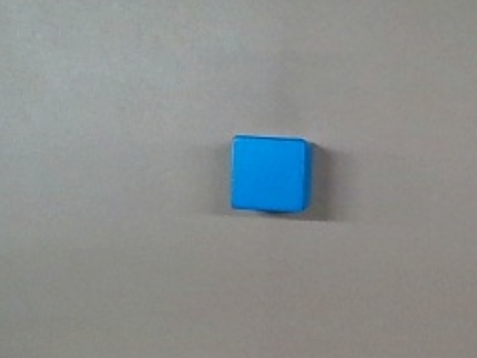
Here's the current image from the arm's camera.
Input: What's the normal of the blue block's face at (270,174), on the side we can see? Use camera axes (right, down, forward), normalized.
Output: x=-0.19, y=0.03, z=-0.98
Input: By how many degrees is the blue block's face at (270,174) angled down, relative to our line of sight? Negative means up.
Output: 1
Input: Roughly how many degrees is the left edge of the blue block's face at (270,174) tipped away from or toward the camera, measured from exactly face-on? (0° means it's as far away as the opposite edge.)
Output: away by 9 deg
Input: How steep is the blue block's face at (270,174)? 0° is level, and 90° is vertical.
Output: 2 deg
